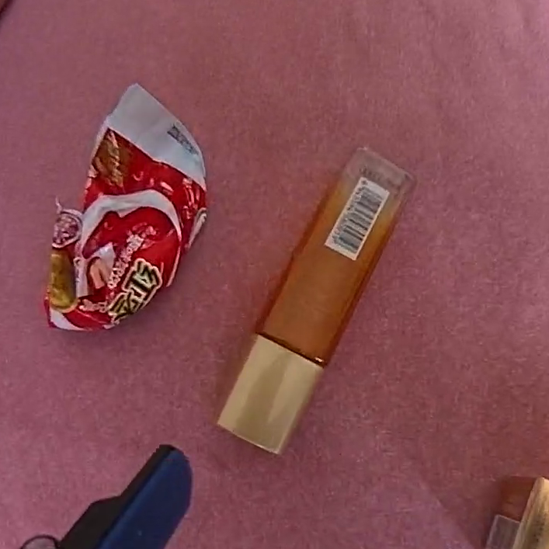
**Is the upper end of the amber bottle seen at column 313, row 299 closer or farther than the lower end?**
Farther.

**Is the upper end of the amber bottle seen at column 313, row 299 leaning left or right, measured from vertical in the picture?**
Right.

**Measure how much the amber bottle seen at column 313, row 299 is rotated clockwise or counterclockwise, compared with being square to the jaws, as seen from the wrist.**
Clockwise by 26 degrees.

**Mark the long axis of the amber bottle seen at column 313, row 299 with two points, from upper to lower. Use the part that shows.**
column 384, row 157 and column 247, row 443

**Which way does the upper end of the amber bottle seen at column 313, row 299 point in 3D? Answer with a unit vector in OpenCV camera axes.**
[0.44, -0.88, 0.18]

